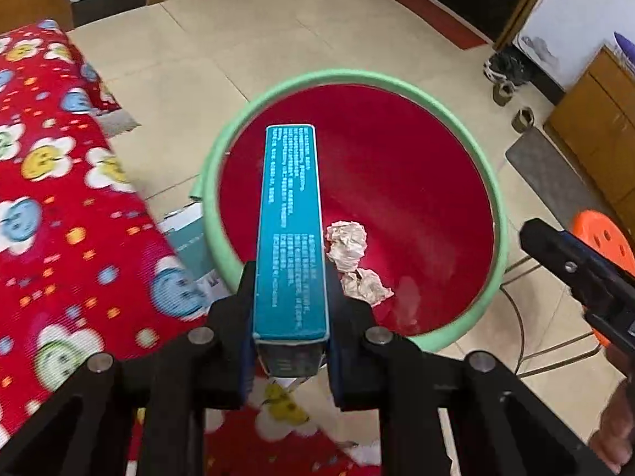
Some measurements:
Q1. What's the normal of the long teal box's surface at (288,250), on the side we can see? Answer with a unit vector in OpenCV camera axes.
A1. [0.05, -0.56, -0.83]

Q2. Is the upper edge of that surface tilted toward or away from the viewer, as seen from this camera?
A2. away from the viewer

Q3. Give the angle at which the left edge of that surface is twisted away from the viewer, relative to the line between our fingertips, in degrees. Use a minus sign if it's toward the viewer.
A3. 1

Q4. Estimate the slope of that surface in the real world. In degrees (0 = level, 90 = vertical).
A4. 15°

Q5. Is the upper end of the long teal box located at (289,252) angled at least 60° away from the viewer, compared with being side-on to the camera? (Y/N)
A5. N

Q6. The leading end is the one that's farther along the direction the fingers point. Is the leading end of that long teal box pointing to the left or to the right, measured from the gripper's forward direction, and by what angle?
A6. to the left by 1°

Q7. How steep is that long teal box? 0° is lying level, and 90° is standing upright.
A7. 6°

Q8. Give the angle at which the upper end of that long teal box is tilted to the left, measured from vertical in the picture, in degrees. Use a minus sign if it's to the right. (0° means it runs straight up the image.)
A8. 0

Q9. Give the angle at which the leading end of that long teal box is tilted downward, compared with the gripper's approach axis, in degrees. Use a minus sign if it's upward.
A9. -32

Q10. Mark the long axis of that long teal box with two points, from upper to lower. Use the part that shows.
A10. (289,123) and (290,380)

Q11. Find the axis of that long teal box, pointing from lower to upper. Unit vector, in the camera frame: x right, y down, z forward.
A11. [-0.05, -0.83, 0.55]

